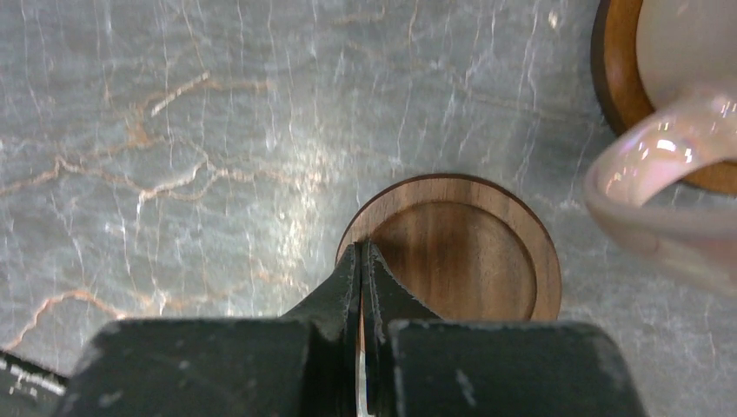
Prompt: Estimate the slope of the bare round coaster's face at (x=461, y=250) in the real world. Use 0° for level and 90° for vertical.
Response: 4 deg

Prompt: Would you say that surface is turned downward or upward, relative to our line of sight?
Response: downward

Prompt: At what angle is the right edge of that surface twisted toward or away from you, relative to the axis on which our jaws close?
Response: toward me by 10 deg

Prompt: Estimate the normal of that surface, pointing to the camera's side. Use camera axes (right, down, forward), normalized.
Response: (-0.16, 0.20, -0.97)

